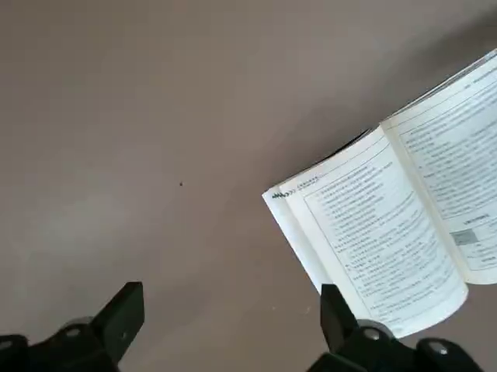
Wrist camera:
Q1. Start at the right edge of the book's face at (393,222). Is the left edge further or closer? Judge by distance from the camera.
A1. Closer

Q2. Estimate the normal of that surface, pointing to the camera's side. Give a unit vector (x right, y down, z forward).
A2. (0.15, 0.06, -0.99)

